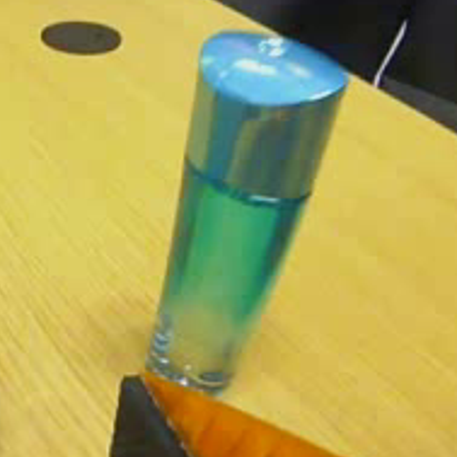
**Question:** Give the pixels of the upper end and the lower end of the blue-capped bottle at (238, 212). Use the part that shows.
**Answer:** (284, 38) and (178, 383)

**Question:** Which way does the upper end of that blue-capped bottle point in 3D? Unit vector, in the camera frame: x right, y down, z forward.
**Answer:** (0.19, -0.72, -0.67)

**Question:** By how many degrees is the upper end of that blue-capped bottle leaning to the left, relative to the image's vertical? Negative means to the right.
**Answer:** -17

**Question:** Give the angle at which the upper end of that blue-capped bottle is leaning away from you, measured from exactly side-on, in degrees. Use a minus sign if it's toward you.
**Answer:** -44

